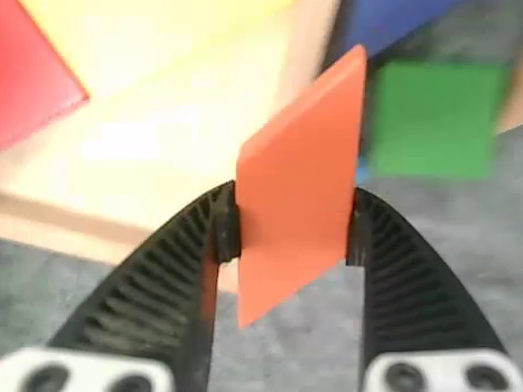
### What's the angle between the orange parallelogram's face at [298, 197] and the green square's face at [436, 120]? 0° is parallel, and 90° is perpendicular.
12 degrees.

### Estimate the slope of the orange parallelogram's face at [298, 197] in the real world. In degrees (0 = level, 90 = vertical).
11 degrees.

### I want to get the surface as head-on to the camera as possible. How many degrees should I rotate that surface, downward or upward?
Turn it 38 degrees upward.

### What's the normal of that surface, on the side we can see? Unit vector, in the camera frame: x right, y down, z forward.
[-0.01, 0.61, -0.79]

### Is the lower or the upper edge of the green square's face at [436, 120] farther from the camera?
The lower edge.

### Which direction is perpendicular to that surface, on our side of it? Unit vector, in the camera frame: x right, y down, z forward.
[-0.08, 0.45, -0.89]

